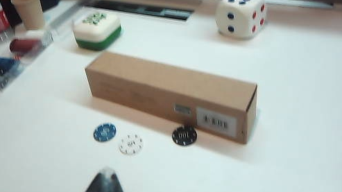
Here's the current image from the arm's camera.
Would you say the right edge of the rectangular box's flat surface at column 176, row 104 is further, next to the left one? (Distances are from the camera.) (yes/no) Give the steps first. Normal (right, down, forward): x=-0.45, y=0.60, z=-0.67
Result: No.
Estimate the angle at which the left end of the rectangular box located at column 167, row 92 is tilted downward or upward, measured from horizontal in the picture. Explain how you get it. Ends: left column 85, row 68; right column 255, row 117
Result: Upward by 16 degrees.
